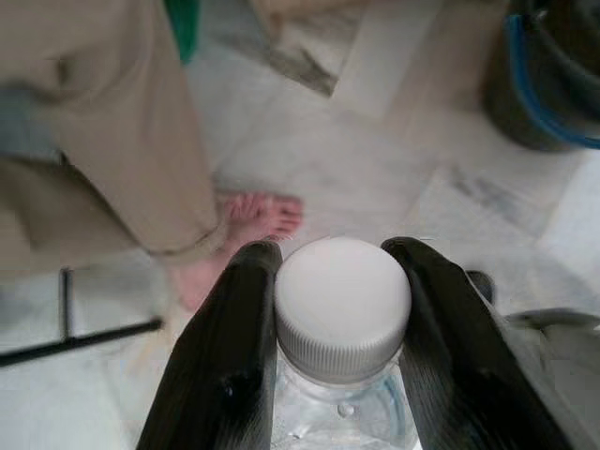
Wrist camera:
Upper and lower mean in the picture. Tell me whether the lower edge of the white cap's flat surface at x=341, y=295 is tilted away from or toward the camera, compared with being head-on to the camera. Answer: toward the camera
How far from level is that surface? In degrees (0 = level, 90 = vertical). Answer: 39 degrees
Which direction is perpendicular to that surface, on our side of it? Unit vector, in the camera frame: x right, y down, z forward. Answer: [-0.06, -0.70, -0.71]
